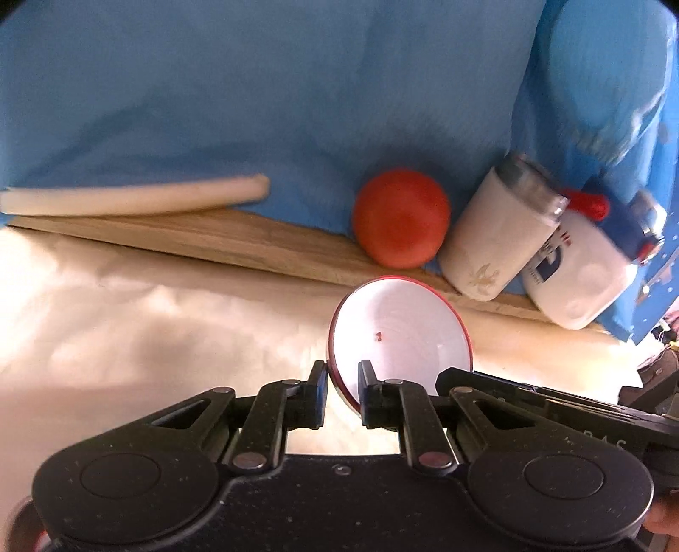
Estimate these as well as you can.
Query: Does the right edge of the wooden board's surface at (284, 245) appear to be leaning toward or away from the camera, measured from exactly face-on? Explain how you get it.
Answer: Normal (right, down, forward): [0.29, -0.62, -0.73]
Result: Away from the camera
